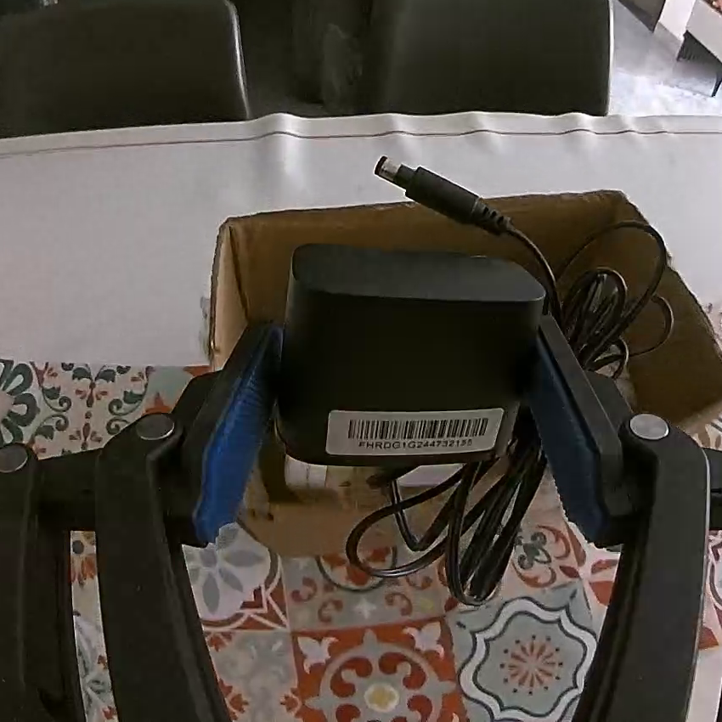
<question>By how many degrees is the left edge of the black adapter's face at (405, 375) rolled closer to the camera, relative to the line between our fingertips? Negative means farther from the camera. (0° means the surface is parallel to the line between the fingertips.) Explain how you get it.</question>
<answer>Normal (right, down, forward): (0.10, 0.47, -0.88)
Line between the fingertips: (1.00, 0.01, -0.06)
Result: 9</answer>
